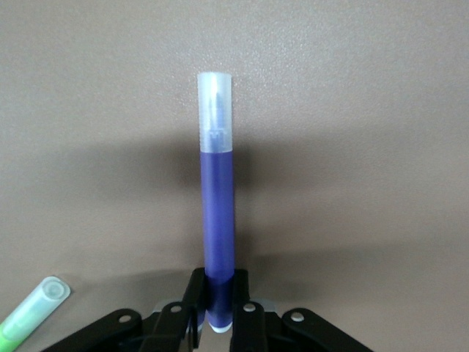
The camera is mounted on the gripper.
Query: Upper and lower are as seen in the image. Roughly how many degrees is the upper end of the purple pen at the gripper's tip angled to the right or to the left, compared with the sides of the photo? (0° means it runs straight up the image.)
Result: 2 degrees left
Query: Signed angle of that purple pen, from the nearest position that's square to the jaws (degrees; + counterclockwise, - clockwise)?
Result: 0
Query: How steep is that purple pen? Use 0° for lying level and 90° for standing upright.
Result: 3 degrees
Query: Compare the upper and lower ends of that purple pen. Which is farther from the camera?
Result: lower
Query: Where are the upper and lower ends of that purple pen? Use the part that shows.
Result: [214, 72] and [222, 332]
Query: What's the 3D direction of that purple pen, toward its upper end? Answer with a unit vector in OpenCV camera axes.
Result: [-0.02, -0.99, -0.17]
